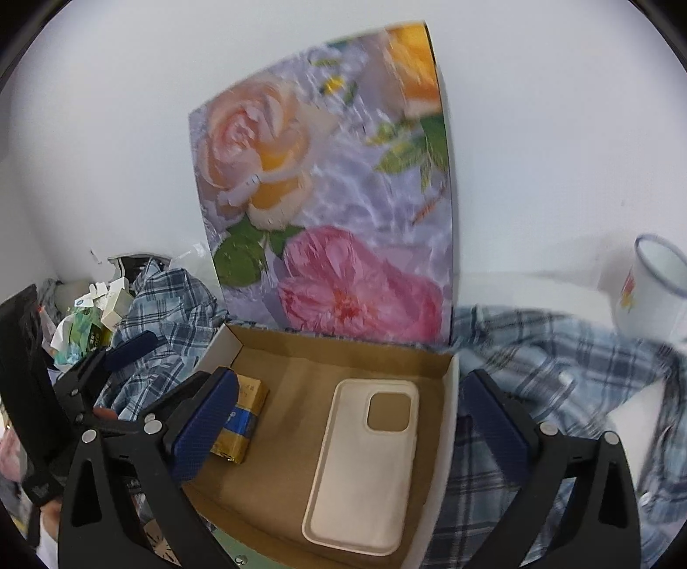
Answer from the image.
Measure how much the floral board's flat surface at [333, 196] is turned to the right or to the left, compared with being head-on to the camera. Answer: 27 deg left
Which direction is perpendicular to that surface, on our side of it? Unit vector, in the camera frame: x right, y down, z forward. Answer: (-0.41, 0.39, -0.82)
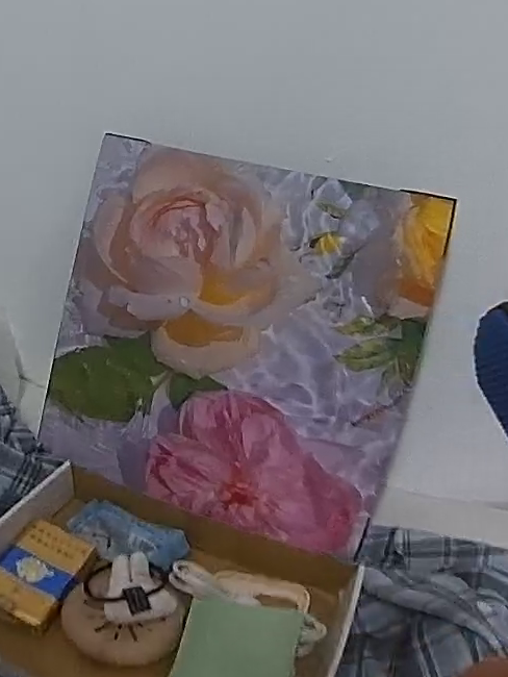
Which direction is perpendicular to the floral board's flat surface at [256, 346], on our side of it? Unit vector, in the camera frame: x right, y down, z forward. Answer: (-0.29, 0.09, -0.95)
